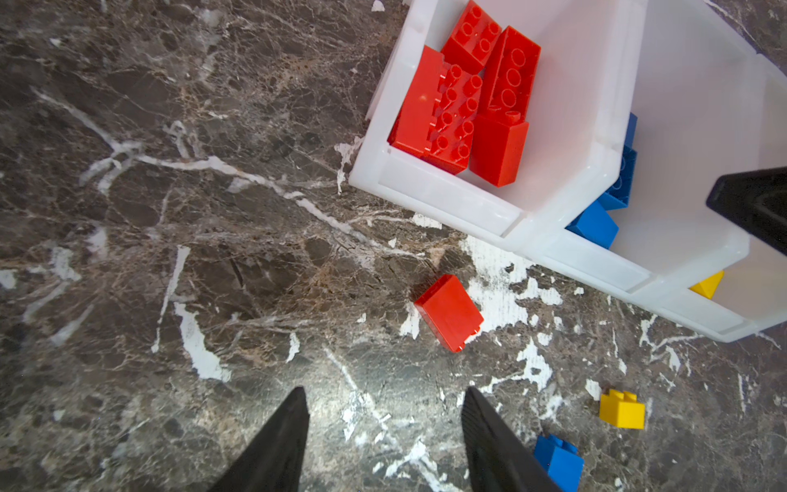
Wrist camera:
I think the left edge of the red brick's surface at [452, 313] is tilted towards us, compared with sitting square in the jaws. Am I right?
Yes.
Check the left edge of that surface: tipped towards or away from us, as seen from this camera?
Towards.
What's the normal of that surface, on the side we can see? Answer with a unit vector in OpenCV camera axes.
x=0.31, y=-0.05, z=-0.95
